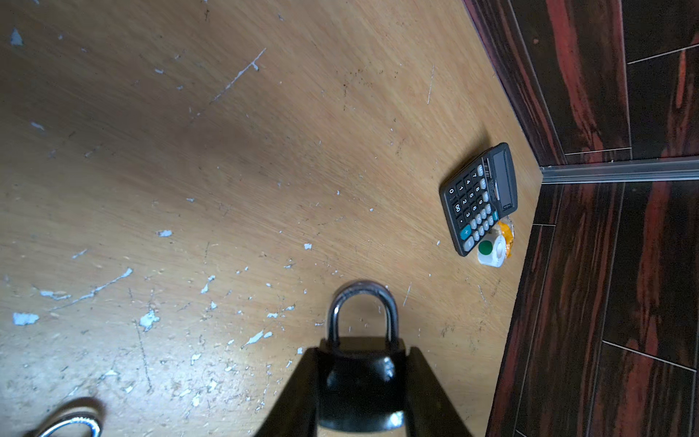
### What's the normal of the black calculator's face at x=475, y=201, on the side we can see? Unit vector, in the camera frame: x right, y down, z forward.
x=0.47, y=0.15, z=-0.87

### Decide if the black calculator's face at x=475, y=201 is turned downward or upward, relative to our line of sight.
down

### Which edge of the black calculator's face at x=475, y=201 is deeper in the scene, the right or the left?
right

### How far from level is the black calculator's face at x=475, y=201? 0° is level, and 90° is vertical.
9°

